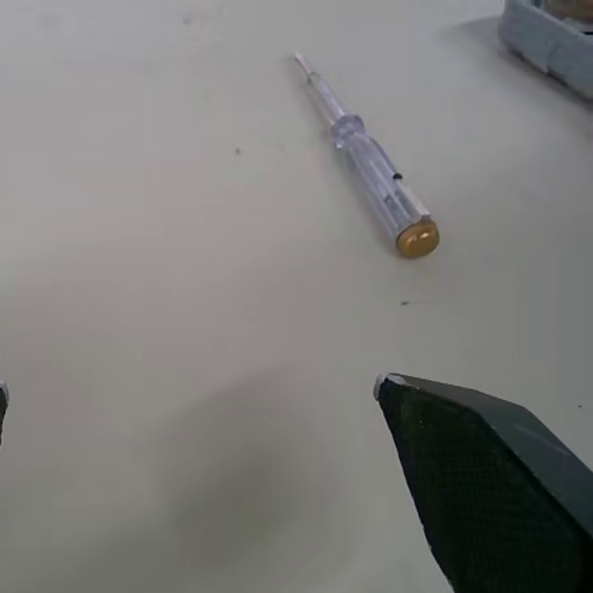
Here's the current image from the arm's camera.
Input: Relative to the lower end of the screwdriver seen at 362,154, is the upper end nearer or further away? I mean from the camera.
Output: further away
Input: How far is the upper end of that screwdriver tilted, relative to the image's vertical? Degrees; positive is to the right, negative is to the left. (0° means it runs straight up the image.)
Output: -33
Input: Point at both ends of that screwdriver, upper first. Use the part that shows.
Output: 296,52 and 427,254
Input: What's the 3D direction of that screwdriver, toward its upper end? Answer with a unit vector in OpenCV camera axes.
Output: x=-0.33, y=-0.76, z=0.56
